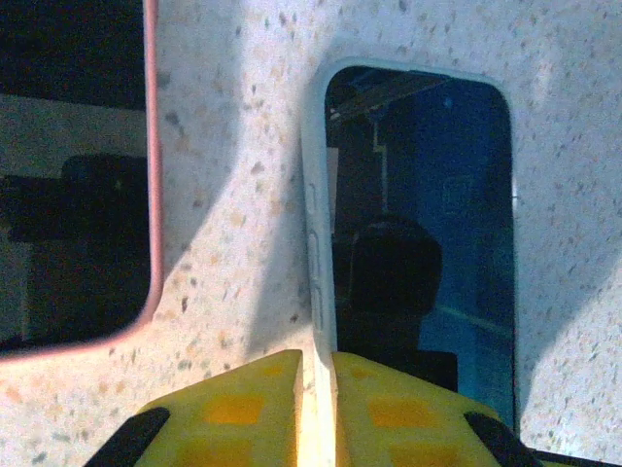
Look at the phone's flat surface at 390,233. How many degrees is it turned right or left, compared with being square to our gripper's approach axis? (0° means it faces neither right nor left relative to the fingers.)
35° right.
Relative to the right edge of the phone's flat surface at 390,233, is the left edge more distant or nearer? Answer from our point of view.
Nearer.
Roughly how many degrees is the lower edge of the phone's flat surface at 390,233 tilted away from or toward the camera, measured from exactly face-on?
1° away from the camera.
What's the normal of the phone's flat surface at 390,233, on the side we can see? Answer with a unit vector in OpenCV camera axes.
x=0.51, y=0.01, z=-0.86
